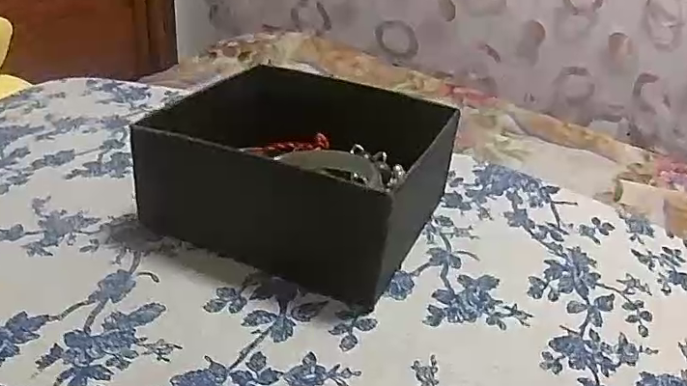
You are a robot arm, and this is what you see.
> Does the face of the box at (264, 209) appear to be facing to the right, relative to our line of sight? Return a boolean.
false
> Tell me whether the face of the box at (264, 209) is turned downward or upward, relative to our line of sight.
down
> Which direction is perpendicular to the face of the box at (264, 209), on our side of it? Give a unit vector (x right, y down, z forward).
(-0.39, 0.40, -0.83)
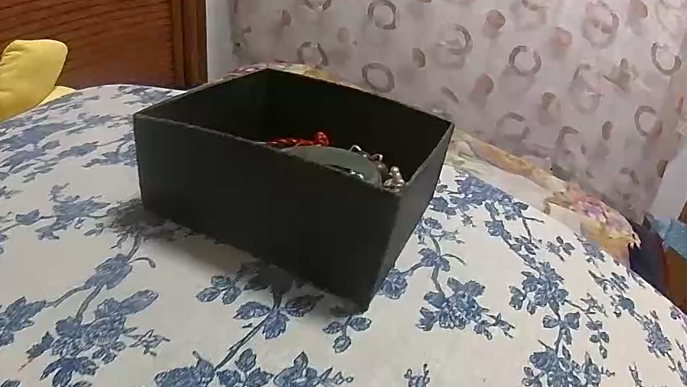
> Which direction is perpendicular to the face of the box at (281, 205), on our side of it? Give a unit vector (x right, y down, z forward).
(-0.39, 0.38, -0.84)
